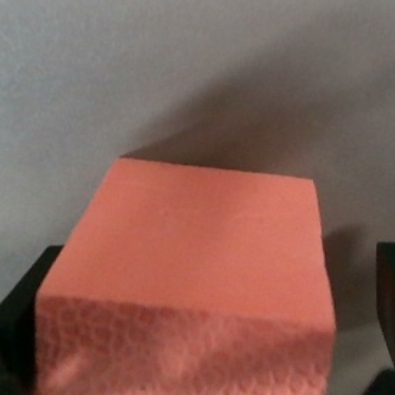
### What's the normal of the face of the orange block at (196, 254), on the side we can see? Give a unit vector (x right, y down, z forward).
x=0.07, y=-0.85, z=-0.53

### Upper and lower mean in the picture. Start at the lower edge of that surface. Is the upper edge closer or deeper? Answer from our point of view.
deeper

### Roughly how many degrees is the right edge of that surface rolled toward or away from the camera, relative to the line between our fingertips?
7 degrees away from the camera

